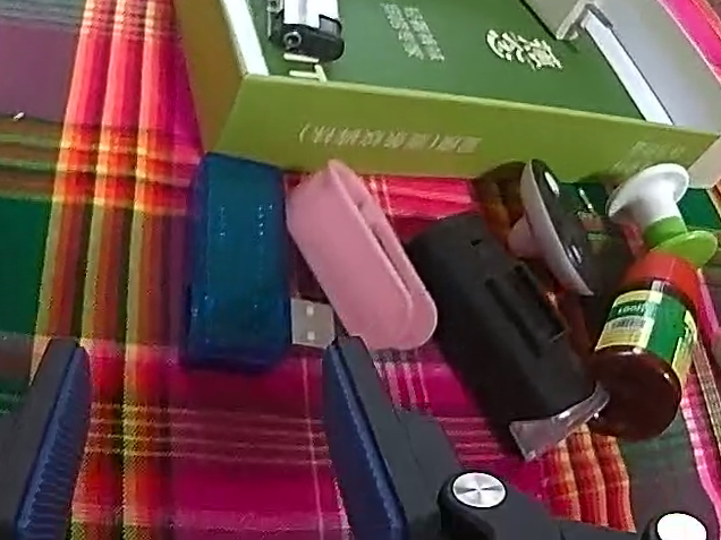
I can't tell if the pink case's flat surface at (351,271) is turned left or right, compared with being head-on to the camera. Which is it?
Left.

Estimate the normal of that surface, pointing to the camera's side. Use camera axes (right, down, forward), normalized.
(-0.27, -0.01, -0.96)

